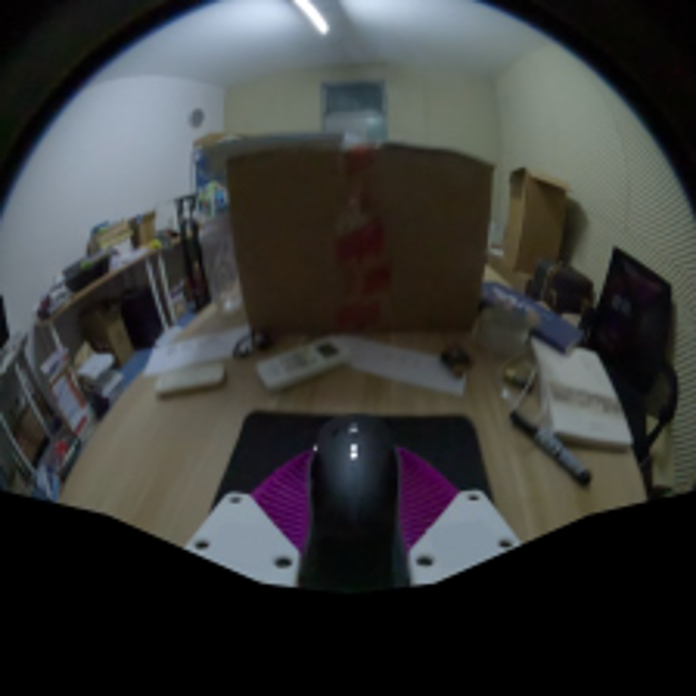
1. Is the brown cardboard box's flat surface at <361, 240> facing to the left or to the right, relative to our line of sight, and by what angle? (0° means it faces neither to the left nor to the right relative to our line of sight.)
3° right
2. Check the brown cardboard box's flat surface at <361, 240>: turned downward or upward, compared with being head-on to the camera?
down
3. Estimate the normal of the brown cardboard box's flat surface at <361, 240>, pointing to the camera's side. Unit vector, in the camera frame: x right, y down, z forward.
x=0.00, y=0.55, z=-0.83
